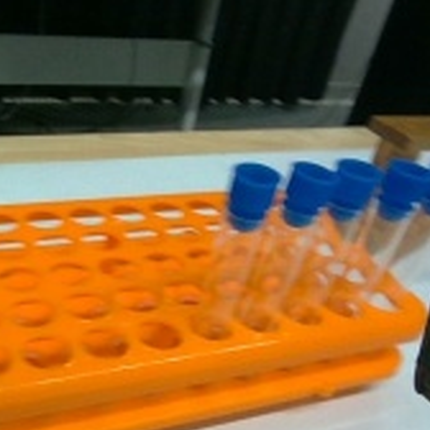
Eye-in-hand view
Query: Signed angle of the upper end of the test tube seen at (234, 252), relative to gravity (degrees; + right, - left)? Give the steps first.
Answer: Ends: upper (260, 164); lower (209, 338)
Axis, lower to upper (right, down, forward): [0.19, -0.82, -0.54]
Up: [0.22, -0.86, -0.47]
Result: -1
